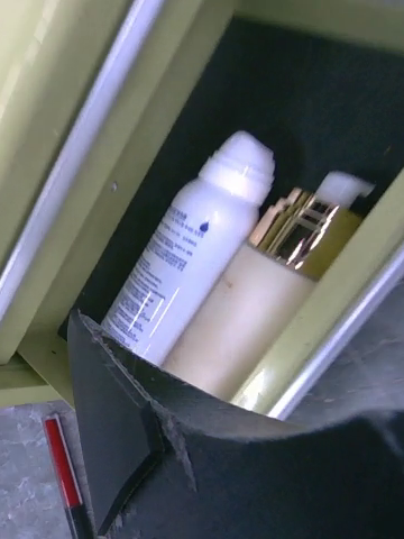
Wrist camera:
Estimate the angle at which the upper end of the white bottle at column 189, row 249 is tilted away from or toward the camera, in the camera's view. toward by 5°
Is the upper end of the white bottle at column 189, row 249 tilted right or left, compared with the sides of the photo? right
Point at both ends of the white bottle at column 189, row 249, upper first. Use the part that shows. column 258, row 138 and column 127, row 348
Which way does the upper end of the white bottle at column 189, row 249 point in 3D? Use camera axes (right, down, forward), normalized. [0.51, -0.86, -0.10]
